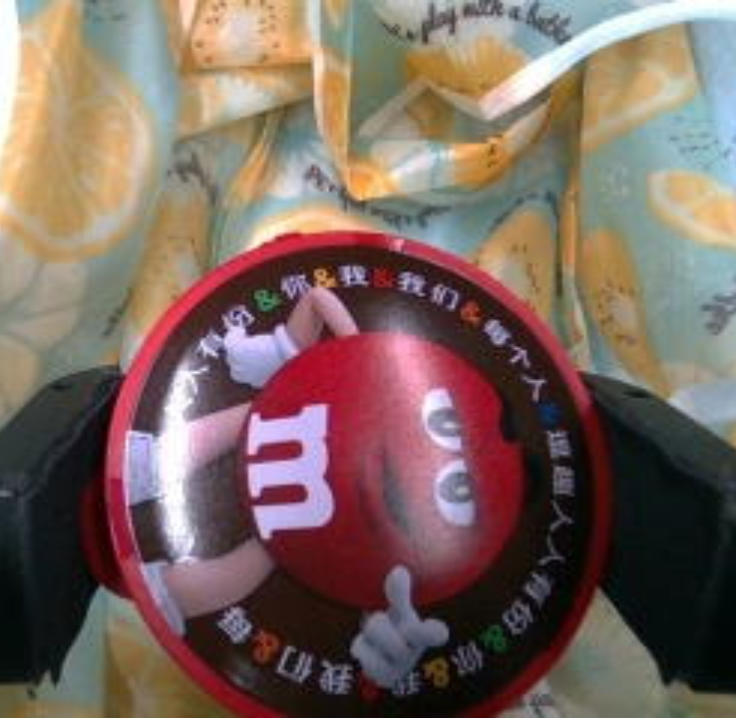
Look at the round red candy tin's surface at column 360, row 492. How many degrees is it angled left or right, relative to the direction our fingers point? right by 4 degrees
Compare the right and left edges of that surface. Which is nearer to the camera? the left edge
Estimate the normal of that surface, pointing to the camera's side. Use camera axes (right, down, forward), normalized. x=0.21, y=-0.16, z=-0.96
